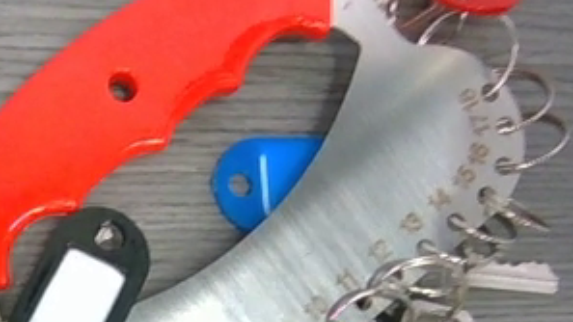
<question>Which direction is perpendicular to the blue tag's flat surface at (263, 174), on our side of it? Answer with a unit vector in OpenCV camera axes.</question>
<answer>x=0.32, y=-0.32, z=-0.89</answer>
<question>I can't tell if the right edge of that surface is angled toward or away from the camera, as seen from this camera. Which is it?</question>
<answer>away</answer>
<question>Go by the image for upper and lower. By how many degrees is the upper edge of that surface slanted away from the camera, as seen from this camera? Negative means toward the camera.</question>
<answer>19</answer>
